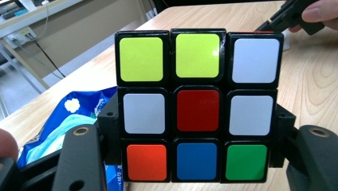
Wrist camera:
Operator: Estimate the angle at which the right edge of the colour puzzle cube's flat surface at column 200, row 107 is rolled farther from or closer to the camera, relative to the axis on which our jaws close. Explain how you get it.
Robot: Normal (right, down, forward): x=-0.05, y=0.17, z=-0.98
Line between the fingertips: x=1.00, y=0.00, z=0.00
Result: 3° closer
